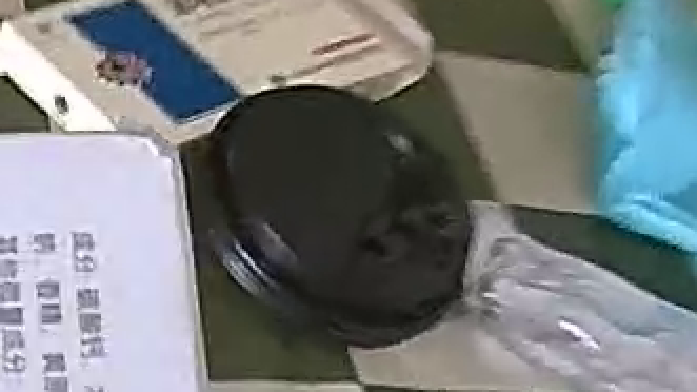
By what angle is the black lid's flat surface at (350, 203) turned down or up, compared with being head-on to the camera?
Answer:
41 deg up
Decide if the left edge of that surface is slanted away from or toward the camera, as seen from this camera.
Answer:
toward
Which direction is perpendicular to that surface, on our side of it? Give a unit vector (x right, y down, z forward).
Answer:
x=0.38, y=-0.61, z=-0.69
